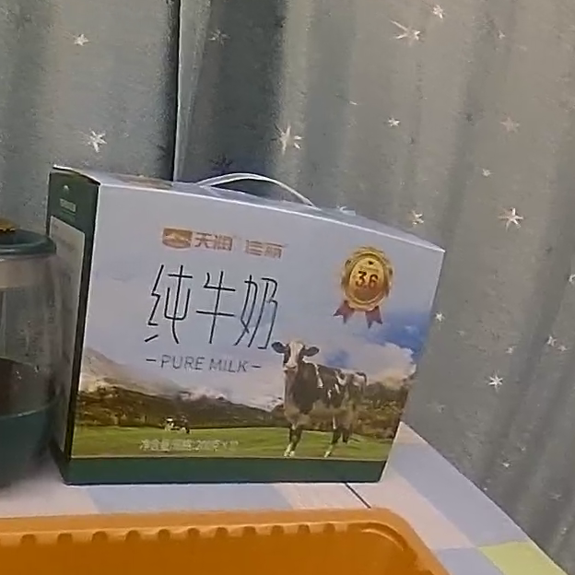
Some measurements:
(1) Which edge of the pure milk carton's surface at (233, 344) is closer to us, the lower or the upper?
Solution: the upper edge
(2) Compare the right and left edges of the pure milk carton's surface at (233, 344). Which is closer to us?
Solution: the left edge
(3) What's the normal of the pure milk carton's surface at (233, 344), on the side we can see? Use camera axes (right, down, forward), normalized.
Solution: (0.50, 0.24, -0.83)
